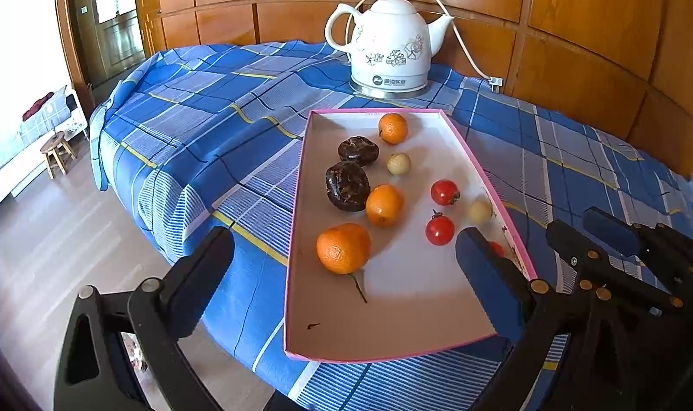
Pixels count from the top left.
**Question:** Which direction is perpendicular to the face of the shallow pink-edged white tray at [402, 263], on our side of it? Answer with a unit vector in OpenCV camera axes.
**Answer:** x=0.01, y=-0.66, z=-0.75

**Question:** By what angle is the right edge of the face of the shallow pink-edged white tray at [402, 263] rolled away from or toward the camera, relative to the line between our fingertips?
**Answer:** 0°

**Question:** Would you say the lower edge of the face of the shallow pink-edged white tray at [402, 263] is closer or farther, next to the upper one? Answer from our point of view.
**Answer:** closer

